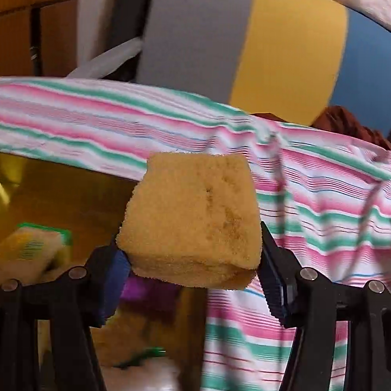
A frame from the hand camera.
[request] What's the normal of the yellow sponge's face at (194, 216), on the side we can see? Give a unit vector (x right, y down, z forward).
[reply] [0.02, -0.63, -0.77]
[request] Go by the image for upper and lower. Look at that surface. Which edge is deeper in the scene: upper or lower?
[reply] The upper edge
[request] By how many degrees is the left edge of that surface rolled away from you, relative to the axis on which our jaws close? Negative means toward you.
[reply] 0
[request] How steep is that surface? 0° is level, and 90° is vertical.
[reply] 7 degrees
